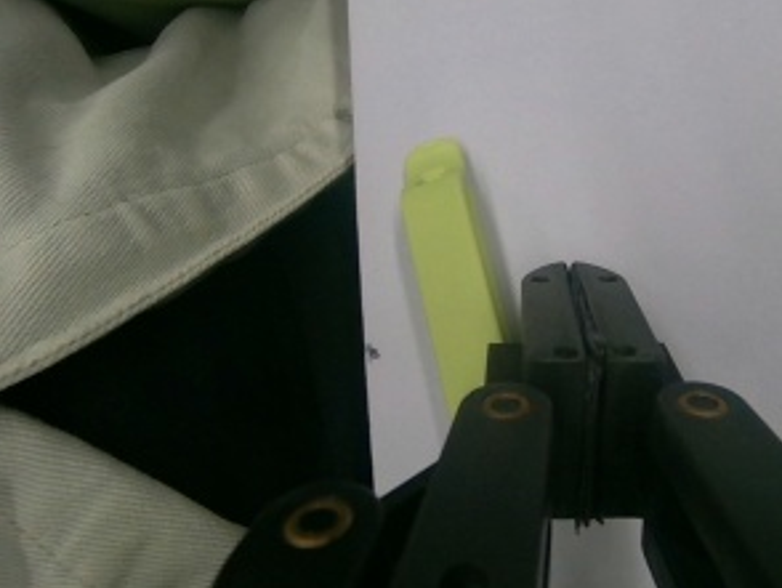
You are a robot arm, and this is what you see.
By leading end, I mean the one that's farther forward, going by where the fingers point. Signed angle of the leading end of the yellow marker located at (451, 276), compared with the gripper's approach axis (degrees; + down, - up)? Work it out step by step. Ends: upper (425, 141); lower (476, 409)
Axis, lower to upper (right, down, forward): [-0.15, -0.95, 0.27]
Fingers: [0.20, -0.34, 0.92]
Result: -56
